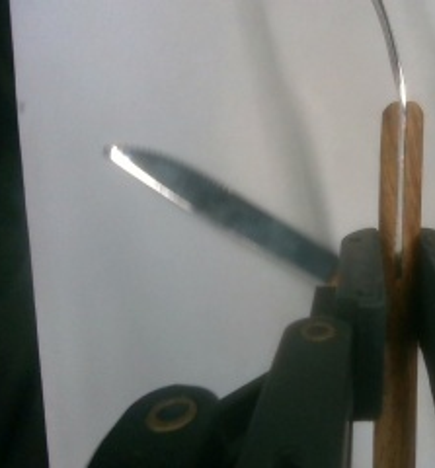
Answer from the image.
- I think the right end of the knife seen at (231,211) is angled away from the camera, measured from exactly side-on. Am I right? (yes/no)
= No
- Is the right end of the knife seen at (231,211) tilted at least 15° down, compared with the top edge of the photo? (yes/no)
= Yes
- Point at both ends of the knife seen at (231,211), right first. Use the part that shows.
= (335,271) and (110,142)
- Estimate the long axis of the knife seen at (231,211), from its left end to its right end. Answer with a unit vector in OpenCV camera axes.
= [0.80, 0.48, -0.35]
